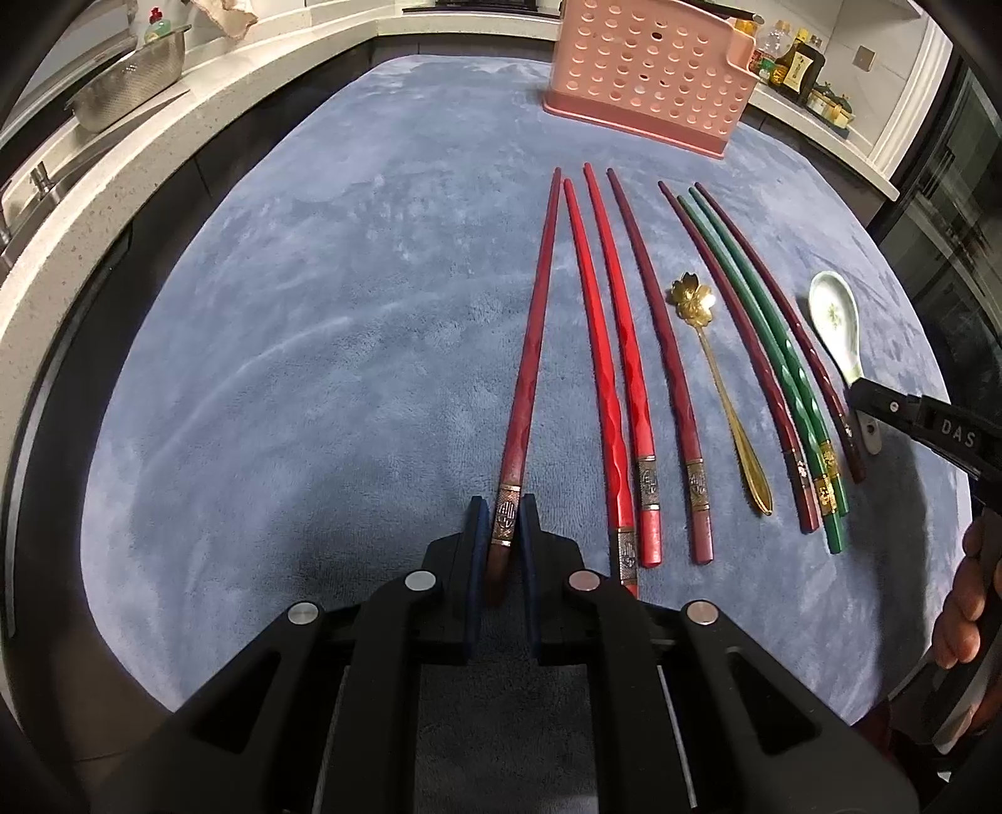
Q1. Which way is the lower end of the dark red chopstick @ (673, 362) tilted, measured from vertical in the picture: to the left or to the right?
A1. Right

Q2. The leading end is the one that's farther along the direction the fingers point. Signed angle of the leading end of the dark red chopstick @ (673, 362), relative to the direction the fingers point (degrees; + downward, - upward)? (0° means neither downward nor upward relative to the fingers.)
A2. -49

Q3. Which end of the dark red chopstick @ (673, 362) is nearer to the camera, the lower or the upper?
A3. Lower

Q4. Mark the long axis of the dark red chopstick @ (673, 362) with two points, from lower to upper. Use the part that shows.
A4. (704, 563) and (608, 169)

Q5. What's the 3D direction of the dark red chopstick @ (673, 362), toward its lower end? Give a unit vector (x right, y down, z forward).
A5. (0.00, 0.90, -0.43)

